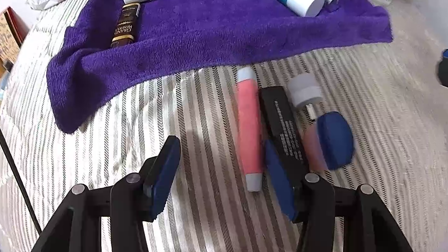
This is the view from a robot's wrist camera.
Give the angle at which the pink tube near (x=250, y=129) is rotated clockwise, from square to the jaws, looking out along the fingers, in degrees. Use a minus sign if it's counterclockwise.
-2

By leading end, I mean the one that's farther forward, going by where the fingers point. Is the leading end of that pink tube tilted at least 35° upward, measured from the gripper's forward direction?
Yes.

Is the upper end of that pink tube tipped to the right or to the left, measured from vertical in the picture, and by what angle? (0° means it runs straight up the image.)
Left by 4°.

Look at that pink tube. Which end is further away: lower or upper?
Upper.

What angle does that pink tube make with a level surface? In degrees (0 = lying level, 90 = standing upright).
3°.

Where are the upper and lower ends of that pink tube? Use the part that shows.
(x=244, y=67) and (x=253, y=191)

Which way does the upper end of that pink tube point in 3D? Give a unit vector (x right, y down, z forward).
(-0.02, -0.95, 0.30)

